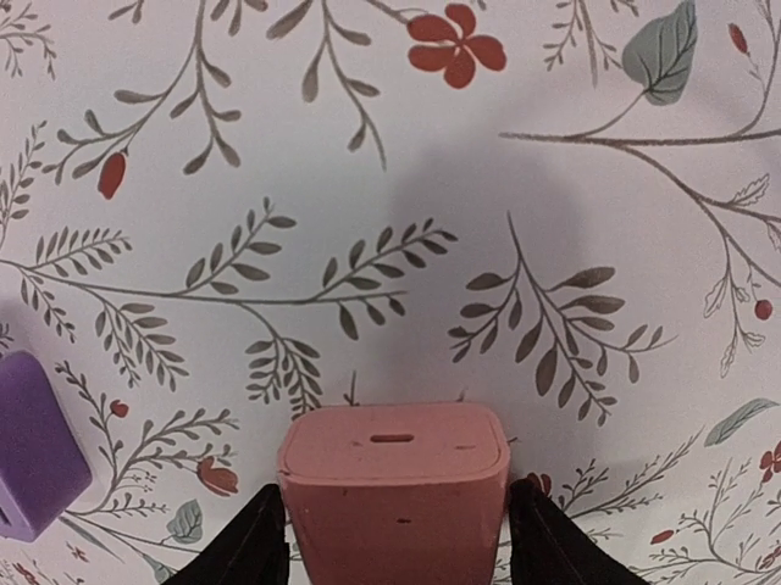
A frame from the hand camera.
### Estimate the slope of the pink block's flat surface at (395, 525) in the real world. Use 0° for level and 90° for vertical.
0 degrees.

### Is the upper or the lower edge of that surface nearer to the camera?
Upper.

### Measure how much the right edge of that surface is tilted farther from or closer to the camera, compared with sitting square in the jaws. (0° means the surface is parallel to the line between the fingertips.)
1 degree closer.

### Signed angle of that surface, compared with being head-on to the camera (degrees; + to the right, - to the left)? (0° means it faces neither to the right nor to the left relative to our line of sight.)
-1

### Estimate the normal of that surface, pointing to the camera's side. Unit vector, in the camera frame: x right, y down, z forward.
(-0.02, 0.23, -0.97)

